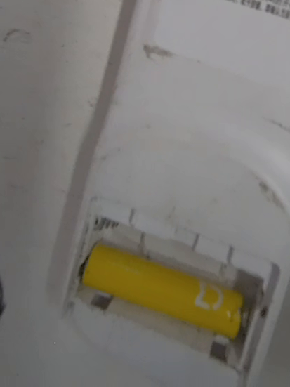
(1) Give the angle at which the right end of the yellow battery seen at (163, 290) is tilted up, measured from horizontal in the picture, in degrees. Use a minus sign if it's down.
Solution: -20
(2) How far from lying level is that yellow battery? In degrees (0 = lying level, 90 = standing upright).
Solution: 2°
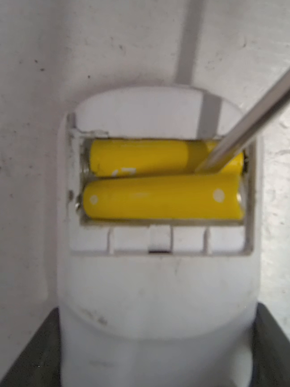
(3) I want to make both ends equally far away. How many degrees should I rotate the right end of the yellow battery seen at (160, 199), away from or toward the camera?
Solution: 0°
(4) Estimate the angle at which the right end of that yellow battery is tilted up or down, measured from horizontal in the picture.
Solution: 0°
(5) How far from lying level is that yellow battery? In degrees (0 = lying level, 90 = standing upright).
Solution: 2°
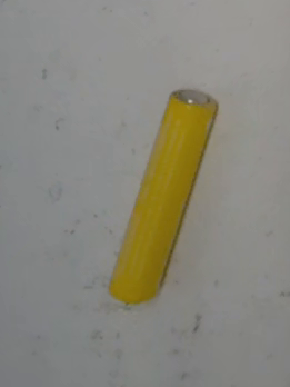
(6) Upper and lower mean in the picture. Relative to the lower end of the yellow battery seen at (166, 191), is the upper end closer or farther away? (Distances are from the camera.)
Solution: closer
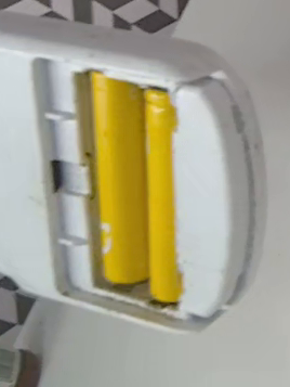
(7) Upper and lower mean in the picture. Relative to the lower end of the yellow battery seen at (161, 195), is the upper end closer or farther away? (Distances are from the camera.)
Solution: closer
